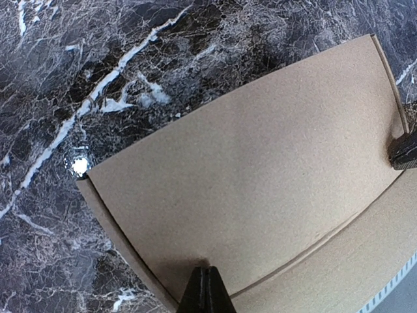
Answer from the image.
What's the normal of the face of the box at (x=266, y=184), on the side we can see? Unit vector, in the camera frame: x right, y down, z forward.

x=0.15, y=0.06, z=-0.99

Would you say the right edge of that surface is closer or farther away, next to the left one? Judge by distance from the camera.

Farther away

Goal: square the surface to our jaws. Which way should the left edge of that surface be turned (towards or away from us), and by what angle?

Turn it away from us by 8°

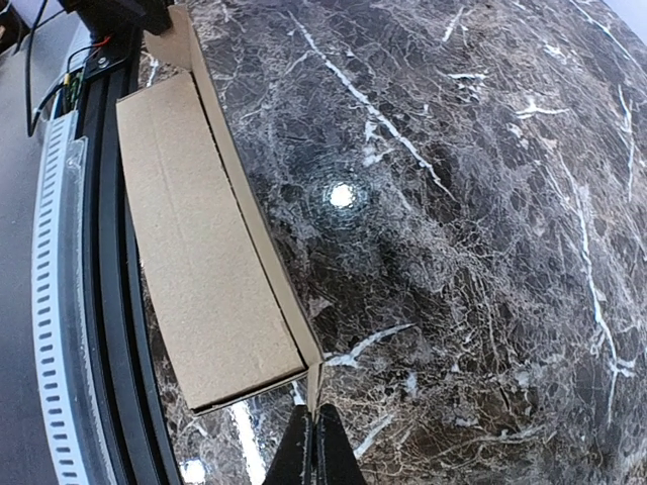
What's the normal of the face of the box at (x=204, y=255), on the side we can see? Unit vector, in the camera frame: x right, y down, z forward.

x=-0.04, y=-0.33, z=-0.94

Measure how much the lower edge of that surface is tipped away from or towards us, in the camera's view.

Towards by 19°

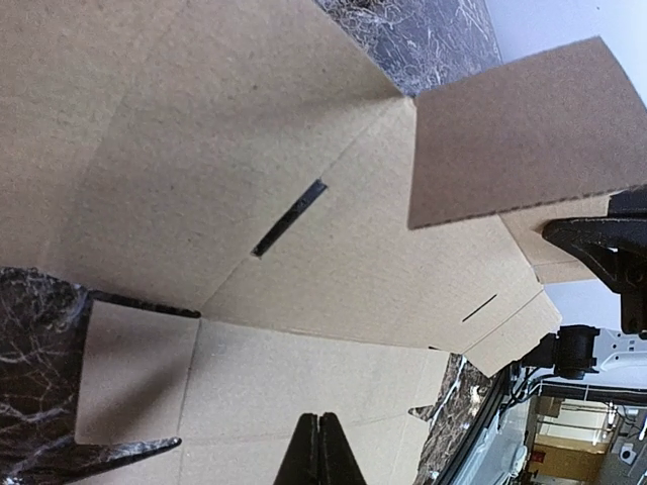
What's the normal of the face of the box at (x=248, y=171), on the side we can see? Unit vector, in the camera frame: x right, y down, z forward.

x=0.32, y=0.72, z=-0.61

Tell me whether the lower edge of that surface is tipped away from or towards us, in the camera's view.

Away

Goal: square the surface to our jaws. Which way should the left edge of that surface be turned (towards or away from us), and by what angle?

Turn it away from us by 17°

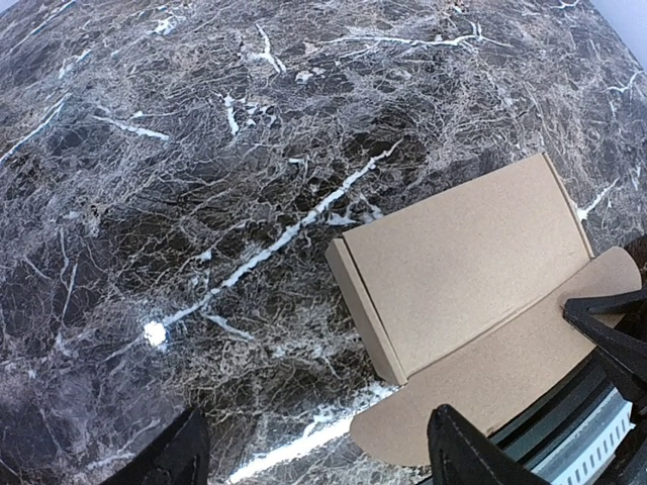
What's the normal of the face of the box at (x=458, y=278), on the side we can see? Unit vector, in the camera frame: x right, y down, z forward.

x=0.11, y=-0.21, z=-0.97

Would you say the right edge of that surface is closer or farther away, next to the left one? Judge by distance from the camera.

Farther away

